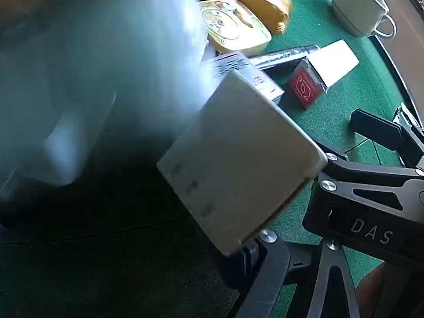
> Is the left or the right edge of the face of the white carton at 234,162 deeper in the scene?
Left.
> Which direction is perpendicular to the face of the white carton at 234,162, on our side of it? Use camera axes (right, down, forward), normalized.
[-0.40, -0.03, -0.91]
